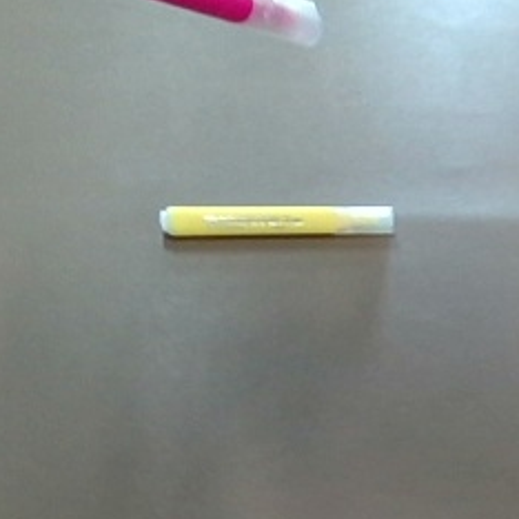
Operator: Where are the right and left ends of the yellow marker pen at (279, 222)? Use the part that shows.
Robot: (393, 222) and (160, 222)
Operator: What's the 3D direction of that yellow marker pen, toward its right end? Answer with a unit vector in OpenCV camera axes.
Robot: [1.00, -0.04, 0.03]
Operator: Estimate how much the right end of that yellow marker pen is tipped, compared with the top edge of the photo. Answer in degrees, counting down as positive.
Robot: 0
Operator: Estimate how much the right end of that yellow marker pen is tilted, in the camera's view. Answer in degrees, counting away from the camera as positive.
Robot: 3
